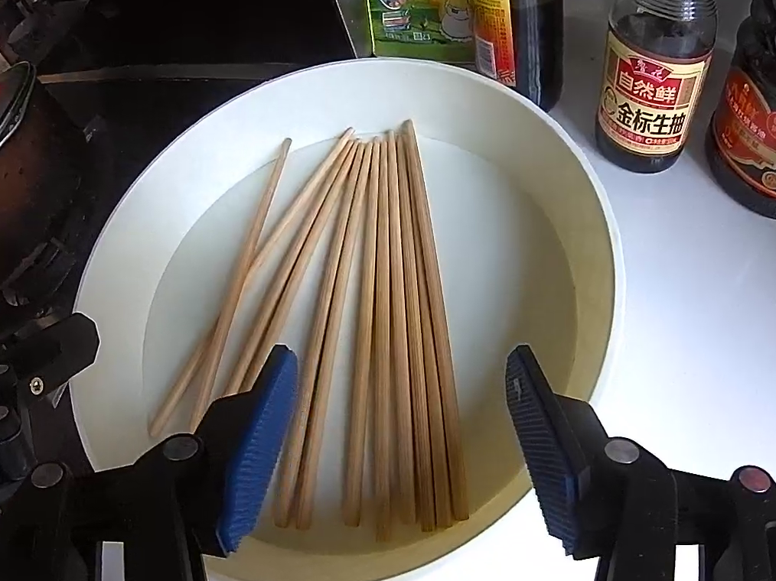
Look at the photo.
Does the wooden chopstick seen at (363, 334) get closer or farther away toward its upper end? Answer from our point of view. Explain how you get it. Ends: upper (378, 140); lower (353, 526)
Axis, lower to upper (right, down, forward): x=0.04, y=-0.90, z=0.44
Result: farther away
